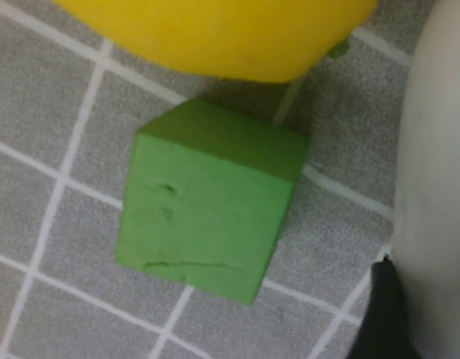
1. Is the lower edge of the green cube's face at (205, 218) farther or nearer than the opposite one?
Farther.
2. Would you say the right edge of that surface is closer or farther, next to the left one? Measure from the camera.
Closer.
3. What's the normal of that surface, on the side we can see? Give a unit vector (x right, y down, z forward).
[-0.25, 0.36, -0.90]
